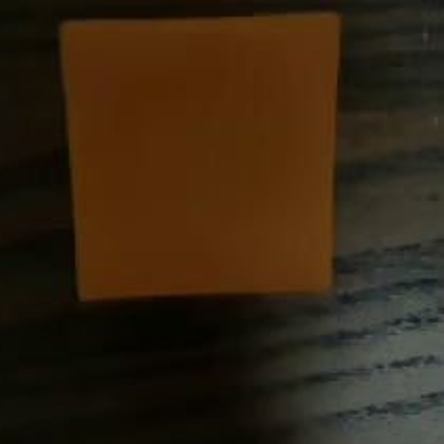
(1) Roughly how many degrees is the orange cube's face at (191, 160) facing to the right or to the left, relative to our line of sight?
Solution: 2° right
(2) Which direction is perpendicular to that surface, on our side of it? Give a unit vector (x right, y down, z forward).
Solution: x=0.08, y=0.09, z=-0.99
